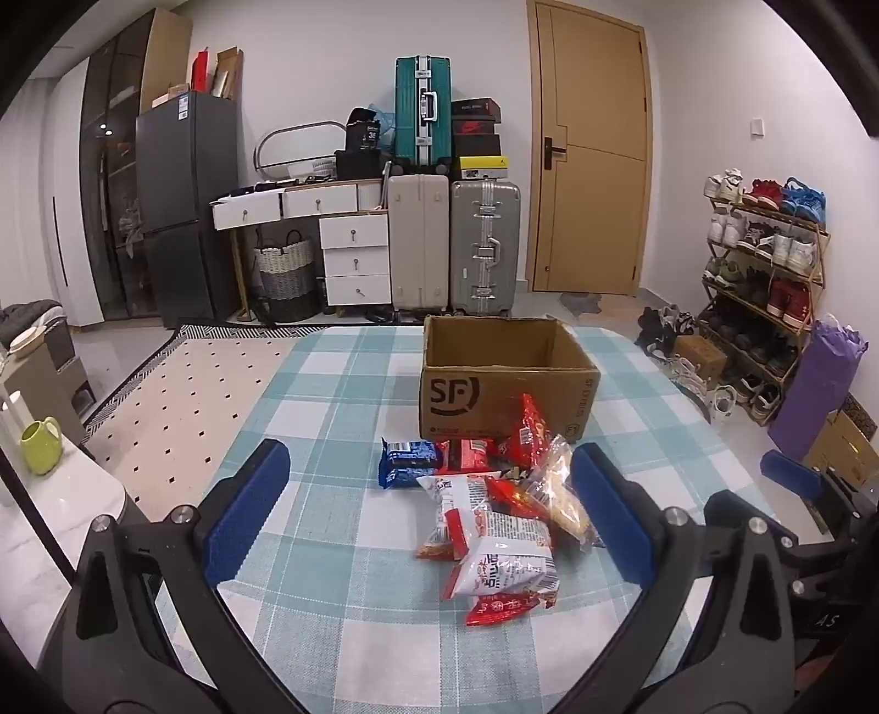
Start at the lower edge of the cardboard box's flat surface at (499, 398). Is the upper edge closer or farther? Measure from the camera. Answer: closer
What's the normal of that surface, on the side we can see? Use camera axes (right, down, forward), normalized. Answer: [-0.03, 0.45, -0.89]
